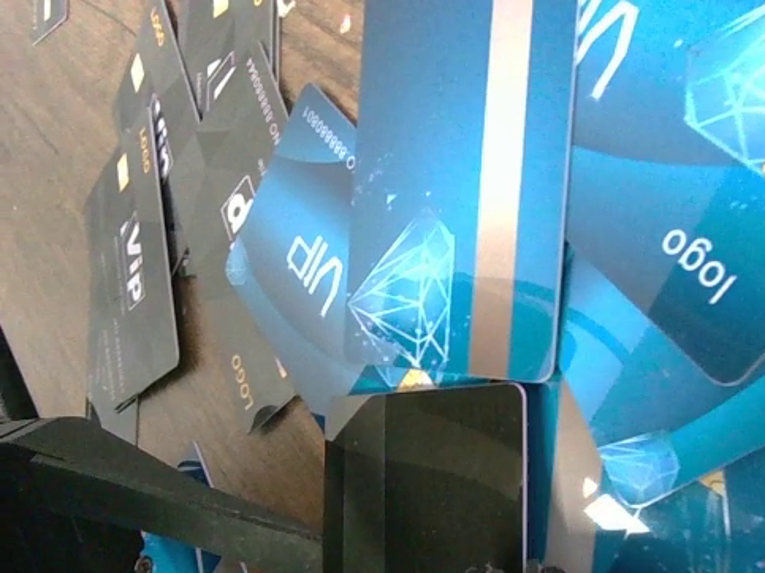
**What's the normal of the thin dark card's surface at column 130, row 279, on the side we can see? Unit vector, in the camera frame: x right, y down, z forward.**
x=-0.80, y=-0.09, z=-0.60

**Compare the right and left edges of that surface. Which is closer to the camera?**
right

